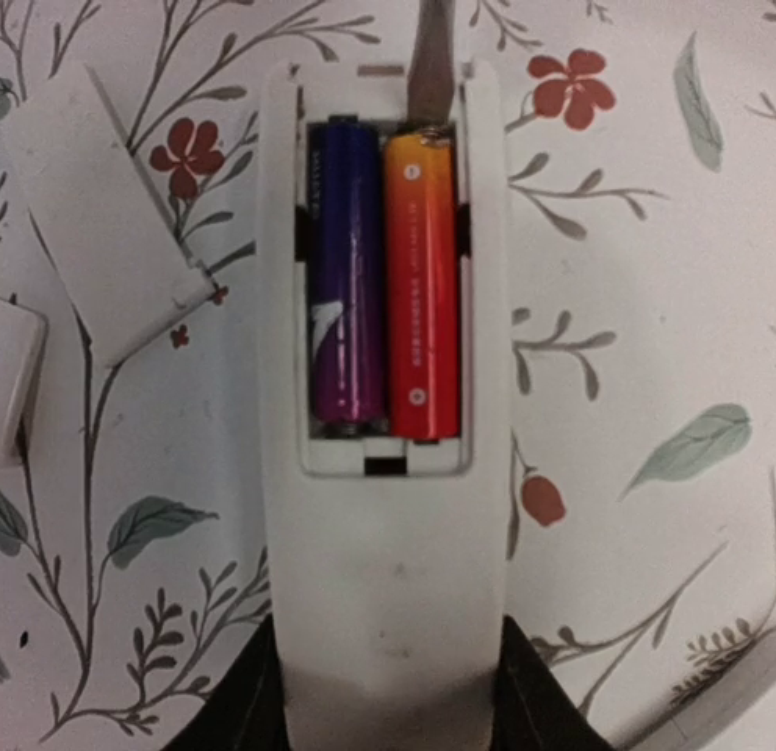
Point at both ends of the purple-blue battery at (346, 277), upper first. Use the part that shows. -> (350, 119) and (345, 434)
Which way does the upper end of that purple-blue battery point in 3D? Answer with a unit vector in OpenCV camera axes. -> x=0.01, y=-1.00, z=-0.05
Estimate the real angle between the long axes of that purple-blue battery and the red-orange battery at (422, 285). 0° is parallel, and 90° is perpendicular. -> 2°
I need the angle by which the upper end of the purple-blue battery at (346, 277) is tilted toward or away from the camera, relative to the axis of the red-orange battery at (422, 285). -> 1° away from the camera
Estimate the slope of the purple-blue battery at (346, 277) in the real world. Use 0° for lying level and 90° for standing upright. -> 2°
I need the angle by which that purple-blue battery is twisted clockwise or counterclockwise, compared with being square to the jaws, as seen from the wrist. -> 1° clockwise
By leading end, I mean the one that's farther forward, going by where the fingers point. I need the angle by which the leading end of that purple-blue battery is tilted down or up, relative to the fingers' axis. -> 67° up
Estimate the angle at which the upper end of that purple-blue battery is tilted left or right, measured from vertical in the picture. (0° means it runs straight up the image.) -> 1° right
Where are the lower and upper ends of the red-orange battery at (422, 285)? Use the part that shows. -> (423, 440) and (418, 130)
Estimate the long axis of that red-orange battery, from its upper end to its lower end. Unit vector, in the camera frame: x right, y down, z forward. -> x=0.01, y=1.00, z=0.07
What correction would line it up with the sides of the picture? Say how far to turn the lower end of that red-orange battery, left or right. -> Turn it 1° left
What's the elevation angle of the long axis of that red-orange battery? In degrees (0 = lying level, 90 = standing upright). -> 0°
